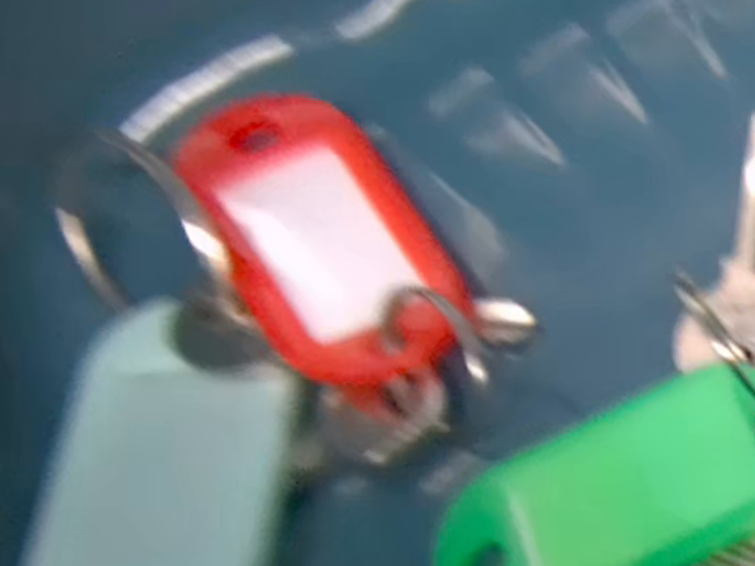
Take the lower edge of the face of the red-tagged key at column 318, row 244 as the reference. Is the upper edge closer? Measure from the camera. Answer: Nope.
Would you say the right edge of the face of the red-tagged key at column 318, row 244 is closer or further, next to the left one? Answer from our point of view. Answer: Closer.
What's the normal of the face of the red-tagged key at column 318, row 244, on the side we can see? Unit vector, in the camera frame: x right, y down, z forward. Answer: x=-0.58, y=-0.48, z=-0.66
